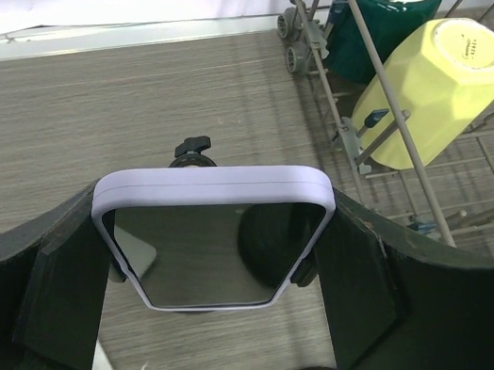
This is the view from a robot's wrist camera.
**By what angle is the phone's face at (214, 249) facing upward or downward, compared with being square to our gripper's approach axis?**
1 deg downward

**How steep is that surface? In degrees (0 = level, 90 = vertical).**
74 deg

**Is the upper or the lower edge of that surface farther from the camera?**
the lower edge

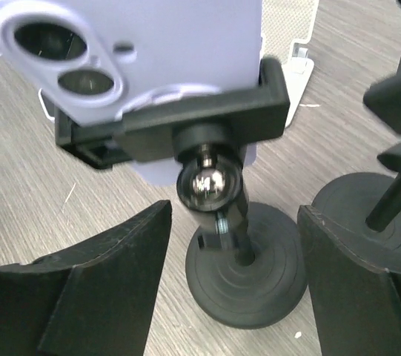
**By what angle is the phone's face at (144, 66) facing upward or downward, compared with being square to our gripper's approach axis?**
17 deg downward

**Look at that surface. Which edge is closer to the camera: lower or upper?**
the upper edge

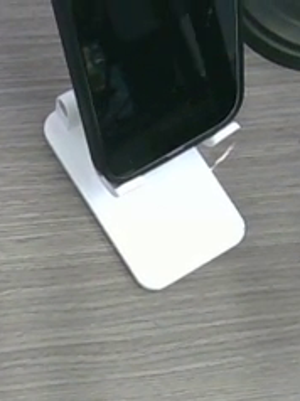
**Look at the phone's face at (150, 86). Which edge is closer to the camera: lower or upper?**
the upper edge

